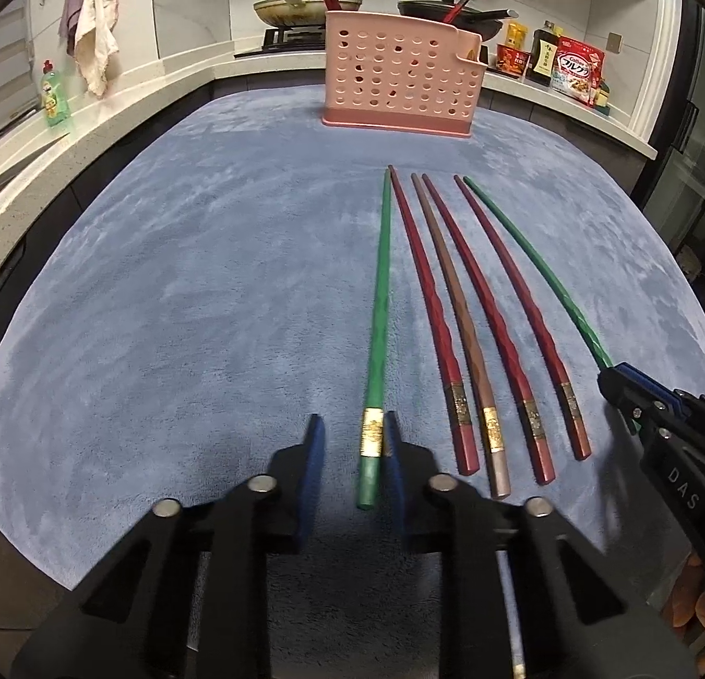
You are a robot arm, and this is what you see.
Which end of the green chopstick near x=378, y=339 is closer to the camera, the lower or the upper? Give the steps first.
Ends: upper x=387, y=168; lower x=364, y=509
Axis, lower to upper (right, down, forward): (0.10, -0.83, 0.55)
Result: Lower
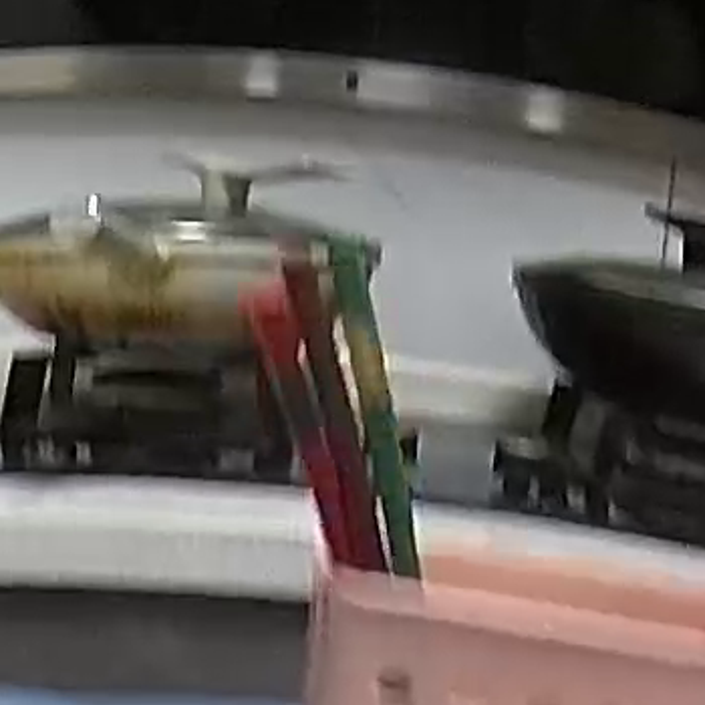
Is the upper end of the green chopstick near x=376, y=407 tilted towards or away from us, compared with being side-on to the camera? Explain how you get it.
Ends: upper x=340, y=238; lower x=408, y=580
Axis, lower to upper (right, down, forward): (-0.17, -0.97, -0.16)
Result: Towards
